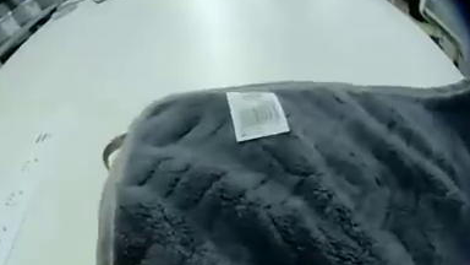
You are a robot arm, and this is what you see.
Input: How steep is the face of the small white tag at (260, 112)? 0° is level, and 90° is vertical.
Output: 3°
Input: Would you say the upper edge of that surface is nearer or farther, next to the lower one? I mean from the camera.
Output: farther
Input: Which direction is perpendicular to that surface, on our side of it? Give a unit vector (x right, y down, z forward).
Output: x=-0.10, y=-0.68, z=-0.72
